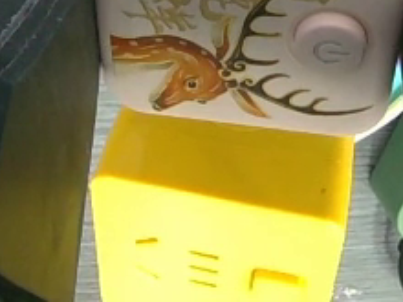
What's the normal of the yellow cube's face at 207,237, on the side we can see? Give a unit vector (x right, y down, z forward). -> x=-0.19, y=0.72, z=-0.67
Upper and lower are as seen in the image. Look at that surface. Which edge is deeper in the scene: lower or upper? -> lower
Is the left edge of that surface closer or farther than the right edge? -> farther
